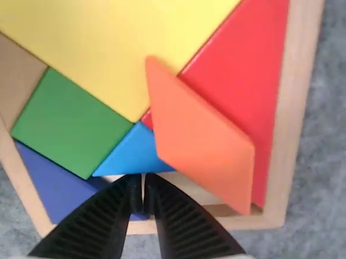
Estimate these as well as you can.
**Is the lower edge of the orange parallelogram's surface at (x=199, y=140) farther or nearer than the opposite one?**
Farther.

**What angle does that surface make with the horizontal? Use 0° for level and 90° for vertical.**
3 degrees.

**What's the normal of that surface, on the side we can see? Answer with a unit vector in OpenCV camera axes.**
x=-0.05, y=0.45, z=-0.89

